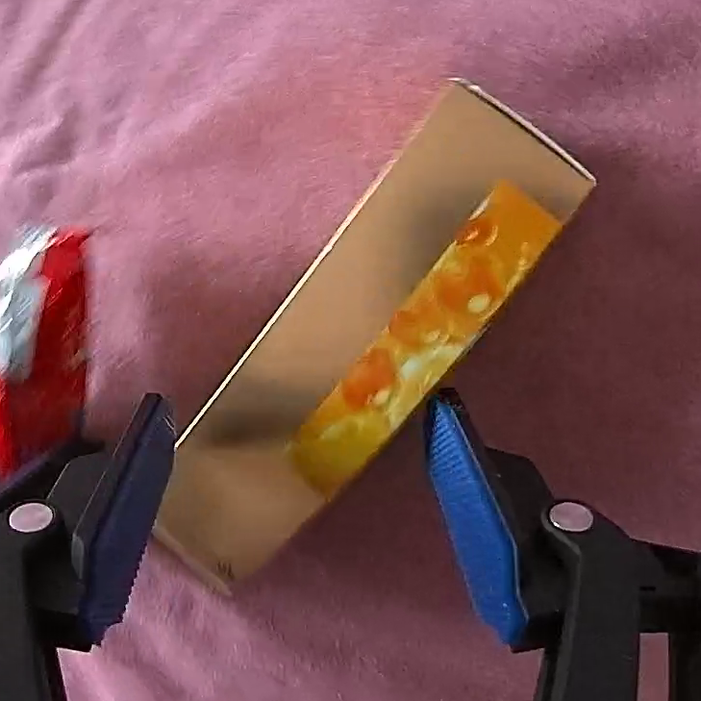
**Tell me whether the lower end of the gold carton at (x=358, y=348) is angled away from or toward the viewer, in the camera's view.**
away from the viewer

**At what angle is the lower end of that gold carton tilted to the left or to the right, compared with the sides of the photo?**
to the left by 39 degrees

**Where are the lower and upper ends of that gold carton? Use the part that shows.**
(x=174, y=561) and (x=530, y=123)

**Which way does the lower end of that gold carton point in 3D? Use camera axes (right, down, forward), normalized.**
[-0.60, 0.75, 0.28]

